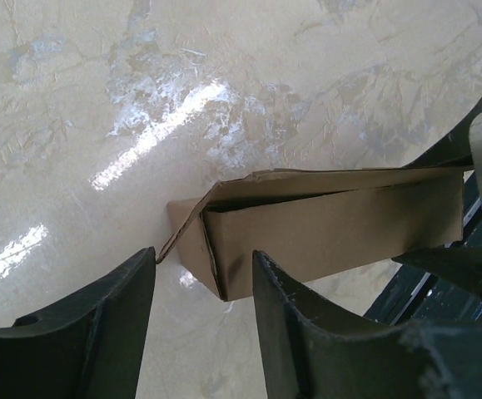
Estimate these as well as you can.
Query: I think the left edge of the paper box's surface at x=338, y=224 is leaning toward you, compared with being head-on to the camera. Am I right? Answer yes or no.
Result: yes
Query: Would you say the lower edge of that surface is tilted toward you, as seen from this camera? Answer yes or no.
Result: no
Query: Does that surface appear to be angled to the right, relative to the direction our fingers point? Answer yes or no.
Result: yes
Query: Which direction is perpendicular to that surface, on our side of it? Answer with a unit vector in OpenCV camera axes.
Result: x=0.40, y=0.12, z=-0.91
